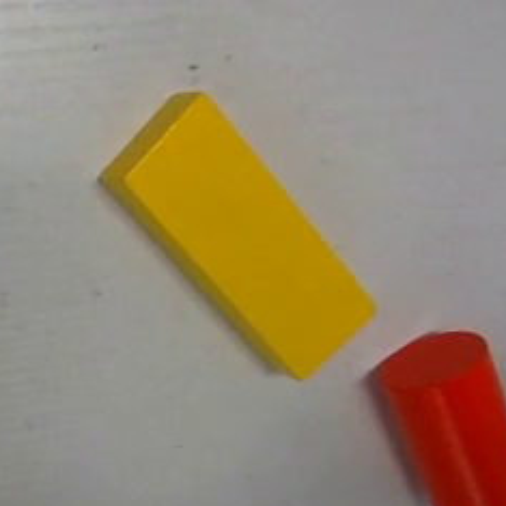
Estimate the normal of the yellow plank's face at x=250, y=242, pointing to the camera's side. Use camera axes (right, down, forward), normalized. (0.50, 0.18, -0.85)
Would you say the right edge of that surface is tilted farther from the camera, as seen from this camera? yes
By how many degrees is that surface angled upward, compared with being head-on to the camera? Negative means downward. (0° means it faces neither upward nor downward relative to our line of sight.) -11
